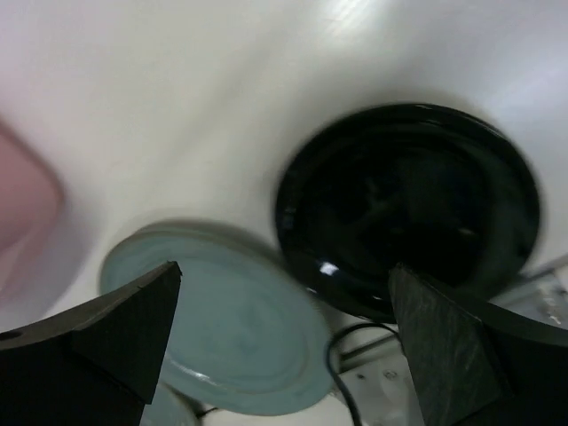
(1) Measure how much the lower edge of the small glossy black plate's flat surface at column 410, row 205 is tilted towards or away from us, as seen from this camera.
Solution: away by 27 degrees
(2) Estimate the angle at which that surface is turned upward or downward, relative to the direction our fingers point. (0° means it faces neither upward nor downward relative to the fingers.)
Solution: up by 19 degrees
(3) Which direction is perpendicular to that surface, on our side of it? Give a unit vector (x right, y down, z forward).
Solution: [-0.27, 0.48, -0.84]
